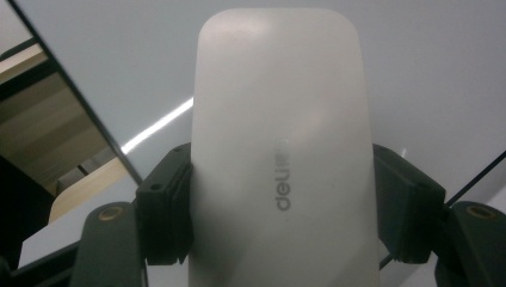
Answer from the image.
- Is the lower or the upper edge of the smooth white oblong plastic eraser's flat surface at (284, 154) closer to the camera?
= The lower edge
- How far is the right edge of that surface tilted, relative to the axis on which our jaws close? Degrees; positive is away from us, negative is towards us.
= -1
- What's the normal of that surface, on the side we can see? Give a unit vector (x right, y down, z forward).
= [-0.01, -0.21, -0.98]
